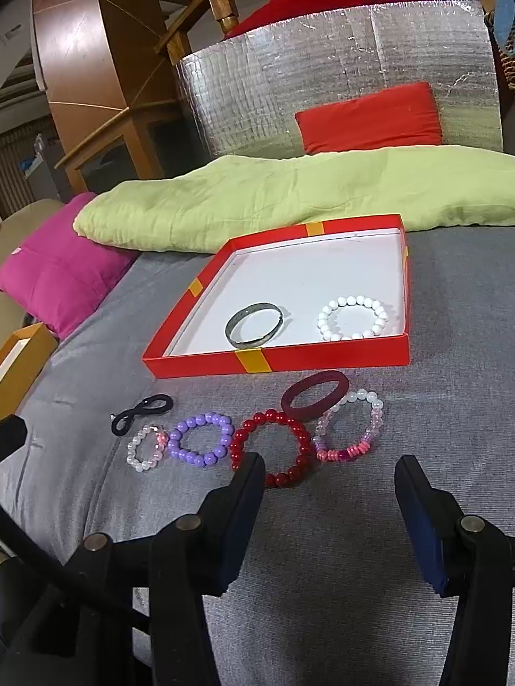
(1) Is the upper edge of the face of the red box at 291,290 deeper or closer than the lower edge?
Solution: deeper
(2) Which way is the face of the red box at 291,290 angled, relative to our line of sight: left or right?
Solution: left
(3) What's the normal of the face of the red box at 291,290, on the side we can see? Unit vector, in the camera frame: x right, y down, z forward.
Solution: (-0.36, -0.73, -0.58)
